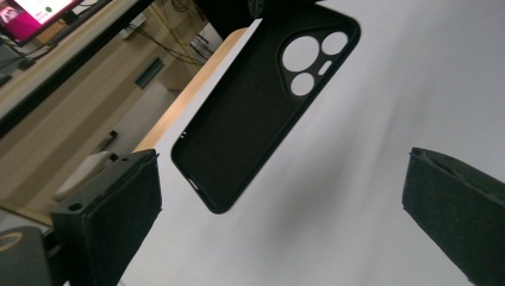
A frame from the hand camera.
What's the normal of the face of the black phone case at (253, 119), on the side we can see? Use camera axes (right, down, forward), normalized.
x=-0.47, y=-0.21, z=-0.86

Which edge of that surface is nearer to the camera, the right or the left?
right

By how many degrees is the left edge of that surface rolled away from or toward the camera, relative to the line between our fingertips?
away by 28°

